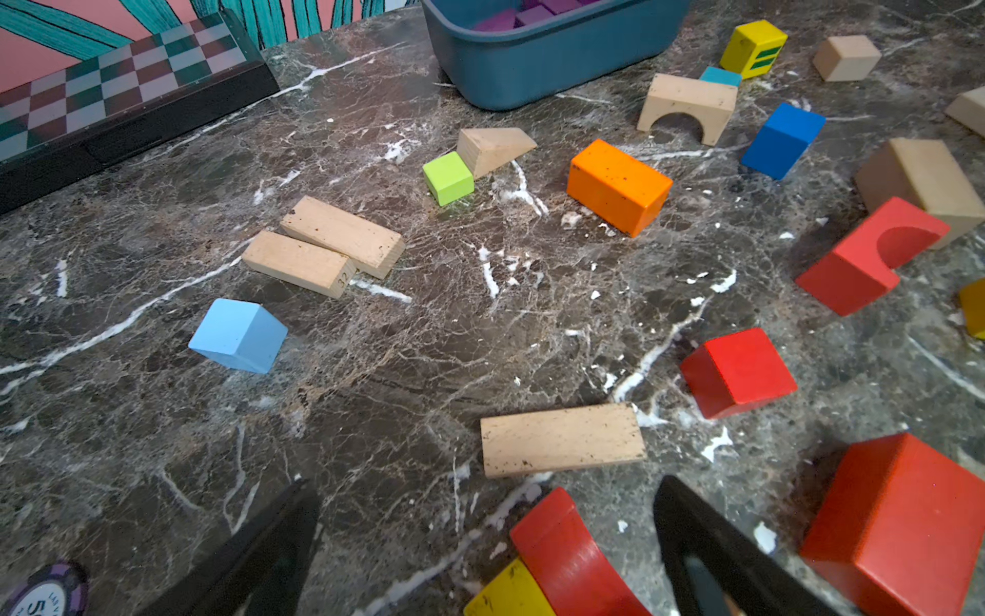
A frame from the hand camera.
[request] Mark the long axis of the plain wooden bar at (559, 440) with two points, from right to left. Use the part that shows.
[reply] (641, 431) and (482, 449)
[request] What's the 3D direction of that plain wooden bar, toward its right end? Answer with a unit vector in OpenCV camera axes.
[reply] [0.99, -0.12, -0.01]
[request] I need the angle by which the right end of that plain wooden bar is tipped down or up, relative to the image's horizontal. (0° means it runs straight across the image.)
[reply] Up by 6°.
